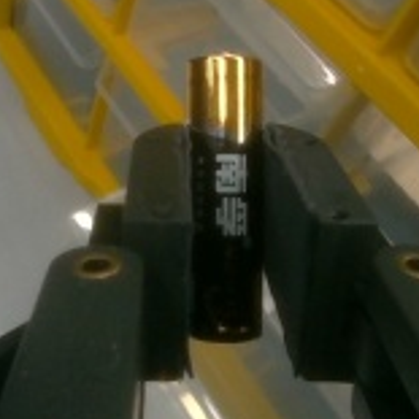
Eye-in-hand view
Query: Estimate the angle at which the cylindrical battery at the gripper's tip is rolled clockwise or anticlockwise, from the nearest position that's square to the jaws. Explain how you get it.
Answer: Ends: upper [227, 55]; lower [231, 341]
Axis, lower to upper (right, down, forward): (-0.01, -1.00, 0.02)
Fingers: (-0.07, -0.43, 0.90)
Result: 0 deg.
